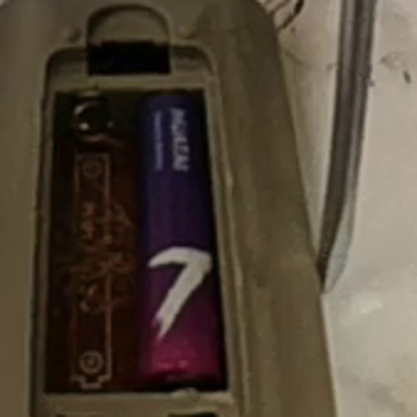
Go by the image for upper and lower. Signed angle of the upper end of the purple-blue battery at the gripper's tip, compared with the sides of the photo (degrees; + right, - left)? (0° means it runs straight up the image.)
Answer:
-2
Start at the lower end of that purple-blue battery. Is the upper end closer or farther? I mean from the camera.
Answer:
farther
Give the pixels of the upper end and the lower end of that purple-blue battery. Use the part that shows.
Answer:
(171, 94) and (184, 387)
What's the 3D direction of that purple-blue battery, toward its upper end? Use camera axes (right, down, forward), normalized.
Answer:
x=-0.06, y=-0.86, z=0.51
